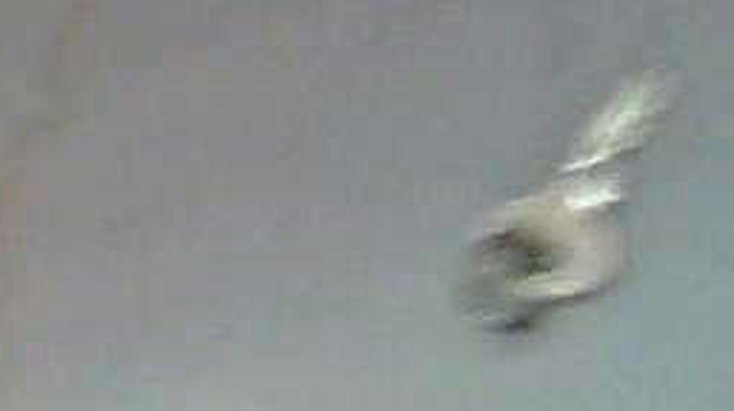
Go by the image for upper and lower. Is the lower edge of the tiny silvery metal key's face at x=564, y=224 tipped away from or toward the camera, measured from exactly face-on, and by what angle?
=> 0 degrees
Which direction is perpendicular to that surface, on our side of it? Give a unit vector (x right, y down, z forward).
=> (-0.15, -0.01, -0.99)
